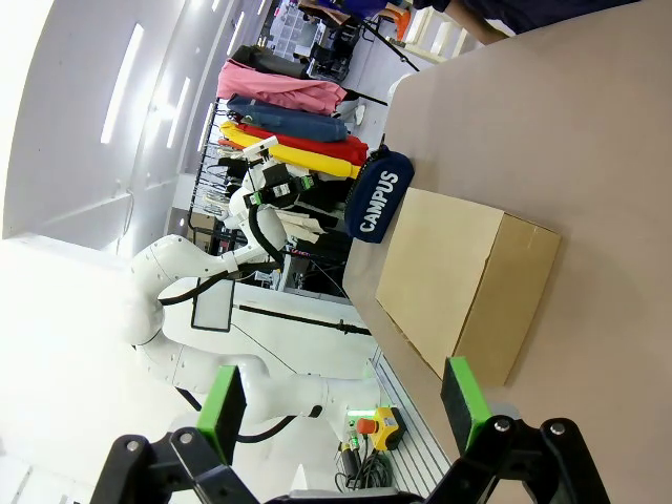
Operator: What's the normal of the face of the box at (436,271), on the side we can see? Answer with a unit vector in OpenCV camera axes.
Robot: (-0.95, -0.21, -0.24)
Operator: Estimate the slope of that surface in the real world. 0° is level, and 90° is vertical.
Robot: 1 deg
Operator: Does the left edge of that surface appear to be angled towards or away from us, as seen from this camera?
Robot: away from us
